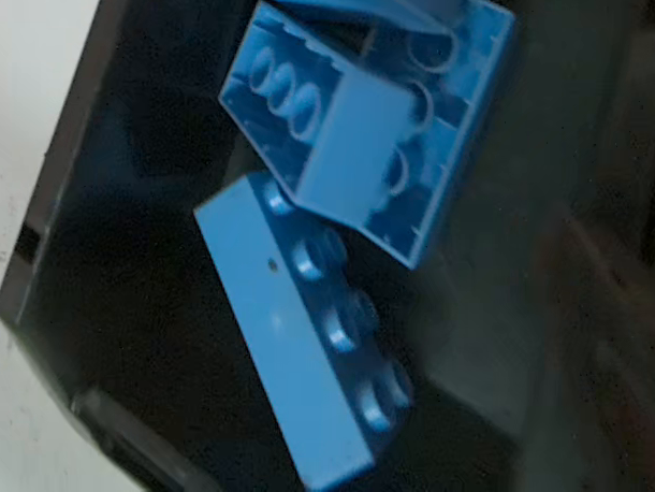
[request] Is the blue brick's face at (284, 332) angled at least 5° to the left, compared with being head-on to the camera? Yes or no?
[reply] Yes
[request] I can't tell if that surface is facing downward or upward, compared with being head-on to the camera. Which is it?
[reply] Down
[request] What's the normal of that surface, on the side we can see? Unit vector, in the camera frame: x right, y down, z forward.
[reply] x=-0.39, y=0.15, z=-0.91
